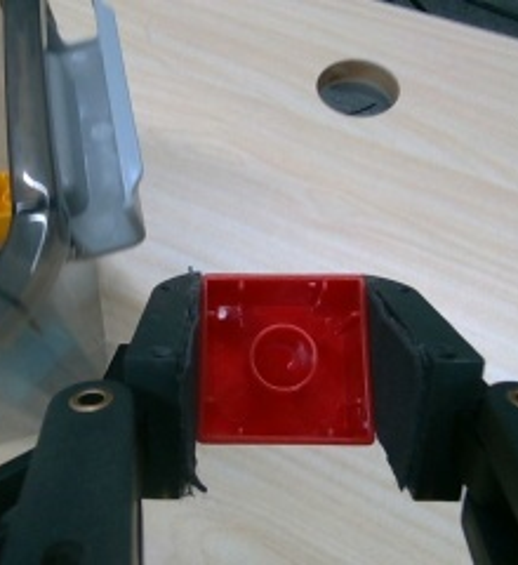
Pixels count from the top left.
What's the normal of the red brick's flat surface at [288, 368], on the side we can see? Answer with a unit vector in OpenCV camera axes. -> [-0.05, -0.37, -0.93]
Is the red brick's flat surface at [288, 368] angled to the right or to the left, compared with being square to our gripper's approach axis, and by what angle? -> To the left by 7°.
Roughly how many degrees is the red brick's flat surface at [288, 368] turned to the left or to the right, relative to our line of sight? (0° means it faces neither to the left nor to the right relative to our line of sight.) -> 0°.
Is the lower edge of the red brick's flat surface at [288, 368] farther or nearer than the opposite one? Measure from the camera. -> Nearer.
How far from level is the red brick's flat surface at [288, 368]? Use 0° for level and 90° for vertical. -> 6°.
